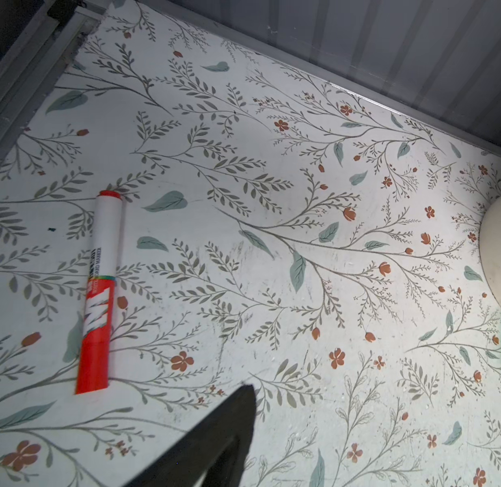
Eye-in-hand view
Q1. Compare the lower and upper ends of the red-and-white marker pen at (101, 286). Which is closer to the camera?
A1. Lower.

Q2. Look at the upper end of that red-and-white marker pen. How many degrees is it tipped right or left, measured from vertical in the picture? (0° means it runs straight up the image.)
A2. Right by 5°.

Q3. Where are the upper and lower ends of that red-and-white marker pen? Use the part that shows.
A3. (110, 190) and (91, 391)

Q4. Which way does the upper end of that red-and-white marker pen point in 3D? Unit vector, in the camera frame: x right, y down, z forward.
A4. [-0.04, -0.94, 0.33]

